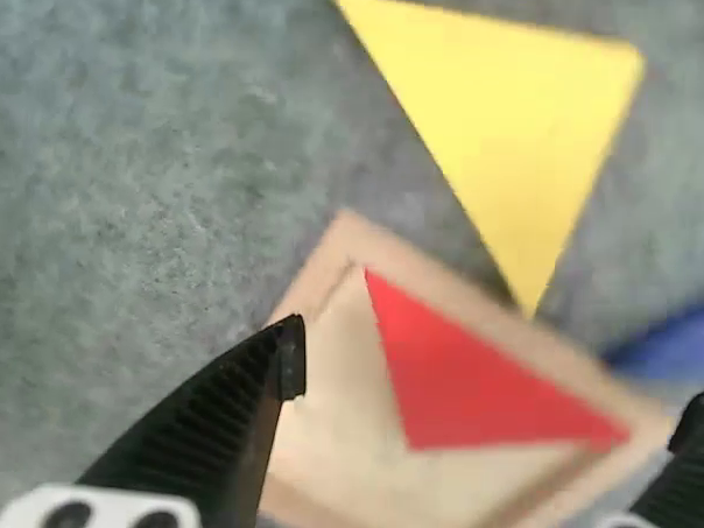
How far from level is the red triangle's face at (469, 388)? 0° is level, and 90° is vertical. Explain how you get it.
Normal (right, down, forward): (-0.09, 0.50, -0.86)
Up: (-0.09, 0.48, -0.87)
Result: 1 degree
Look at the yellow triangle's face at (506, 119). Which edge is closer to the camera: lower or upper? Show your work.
Normal (right, down, forward): (-0.12, 0.49, -0.86)
Result: upper
